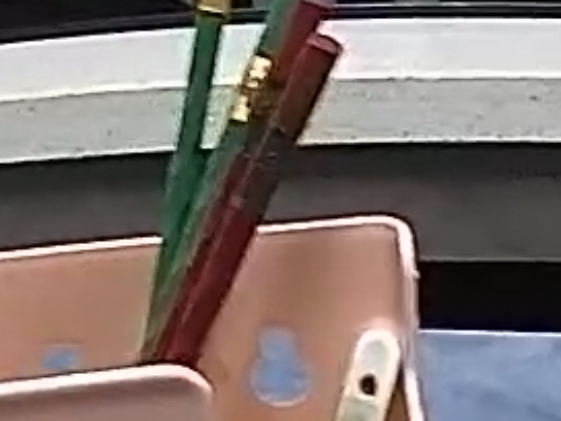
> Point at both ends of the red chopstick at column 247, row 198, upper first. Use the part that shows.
column 325, row 34 and column 170, row 362
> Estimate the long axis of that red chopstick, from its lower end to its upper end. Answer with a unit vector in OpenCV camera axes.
(0.37, -0.75, -0.54)
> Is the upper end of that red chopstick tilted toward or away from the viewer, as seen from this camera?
Toward
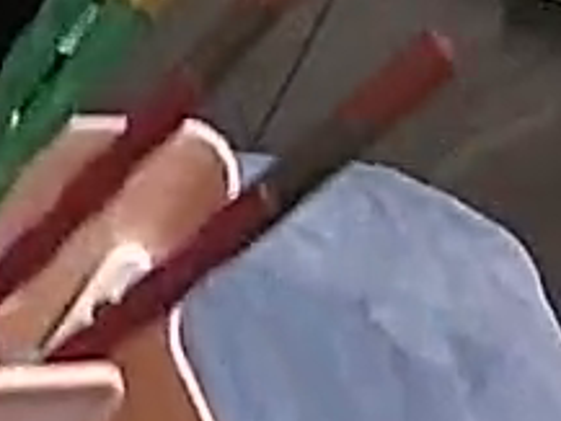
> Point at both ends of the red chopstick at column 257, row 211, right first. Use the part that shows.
column 448, row 41 and column 57, row 372
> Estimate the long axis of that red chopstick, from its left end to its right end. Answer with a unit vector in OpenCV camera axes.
(0.77, -0.60, -0.21)
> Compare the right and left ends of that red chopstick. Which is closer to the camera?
Right
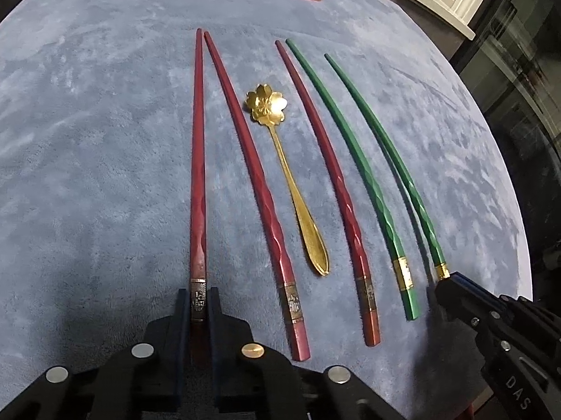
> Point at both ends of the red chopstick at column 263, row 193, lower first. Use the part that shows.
column 304, row 360 and column 204, row 32
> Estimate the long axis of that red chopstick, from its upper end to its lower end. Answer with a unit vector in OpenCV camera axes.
(0.28, 0.91, -0.30)
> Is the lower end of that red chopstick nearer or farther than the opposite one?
Nearer
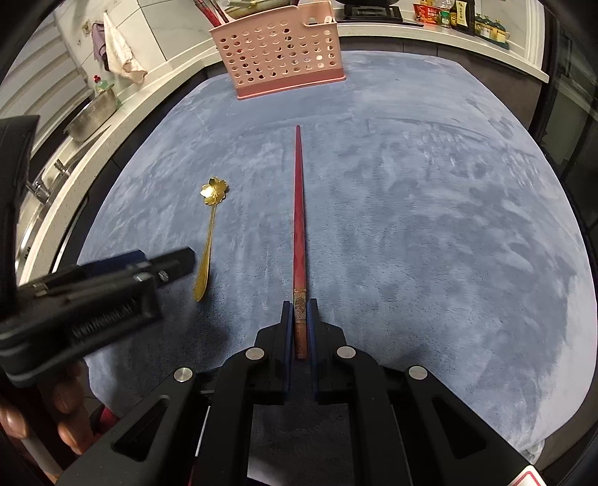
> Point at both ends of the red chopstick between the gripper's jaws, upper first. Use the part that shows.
column 298, row 125 and column 300, row 359
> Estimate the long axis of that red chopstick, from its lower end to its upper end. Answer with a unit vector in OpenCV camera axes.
(-0.01, -0.82, 0.58)
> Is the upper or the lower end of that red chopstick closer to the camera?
Lower
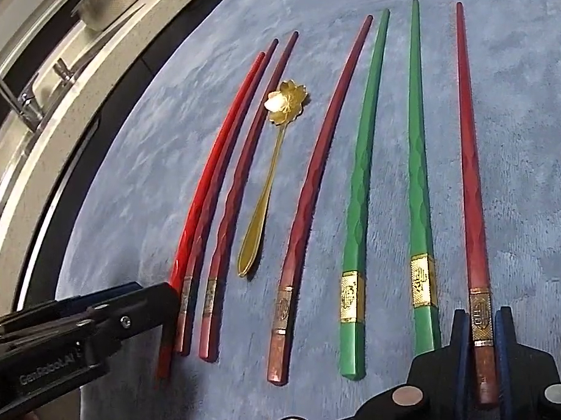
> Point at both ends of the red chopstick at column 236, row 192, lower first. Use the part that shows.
column 206, row 360 and column 297, row 32
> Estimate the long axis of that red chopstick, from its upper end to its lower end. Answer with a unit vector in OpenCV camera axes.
(-0.17, 0.85, -0.50)
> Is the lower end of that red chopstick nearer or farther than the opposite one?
Nearer
